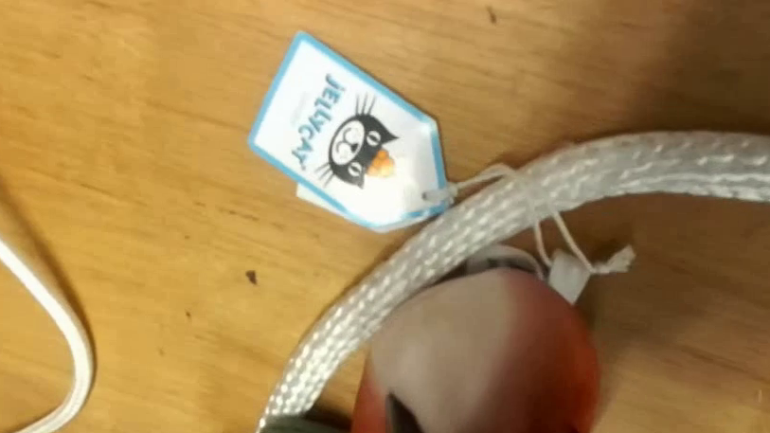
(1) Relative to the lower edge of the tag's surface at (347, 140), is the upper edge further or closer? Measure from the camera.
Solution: closer
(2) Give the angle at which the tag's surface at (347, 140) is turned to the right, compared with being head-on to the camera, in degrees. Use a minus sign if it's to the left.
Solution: -17
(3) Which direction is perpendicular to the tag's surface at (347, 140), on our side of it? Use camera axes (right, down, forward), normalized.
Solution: x=-0.24, y=0.37, z=-0.90
